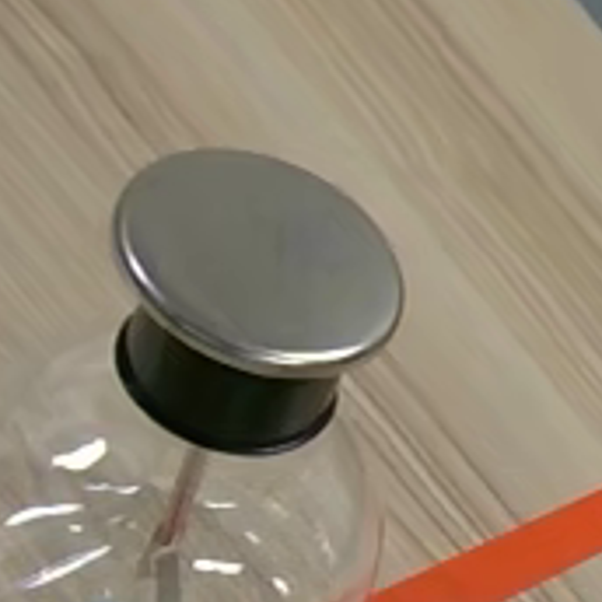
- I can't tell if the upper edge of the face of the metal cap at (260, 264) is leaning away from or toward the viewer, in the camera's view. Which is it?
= away
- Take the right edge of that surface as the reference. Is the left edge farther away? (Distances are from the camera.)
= no
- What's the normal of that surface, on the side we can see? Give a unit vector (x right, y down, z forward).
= x=0.26, y=-0.62, z=-0.74
